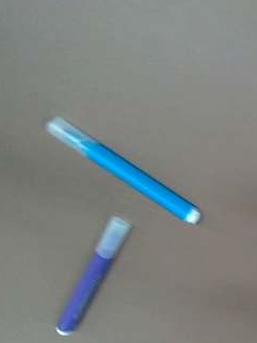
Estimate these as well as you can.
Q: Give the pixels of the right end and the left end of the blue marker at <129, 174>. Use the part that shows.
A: <199, 219> and <48, 121>
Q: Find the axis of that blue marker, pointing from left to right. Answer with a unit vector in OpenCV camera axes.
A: (0.81, 0.54, -0.25)
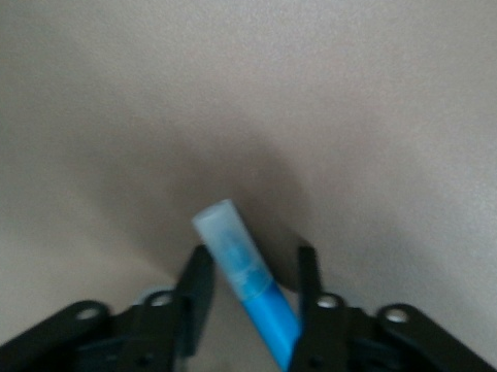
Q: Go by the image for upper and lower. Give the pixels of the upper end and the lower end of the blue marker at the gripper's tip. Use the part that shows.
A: <208, 207> and <298, 360>
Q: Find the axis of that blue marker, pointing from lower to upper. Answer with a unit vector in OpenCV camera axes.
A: (-0.50, -0.86, -0.10)
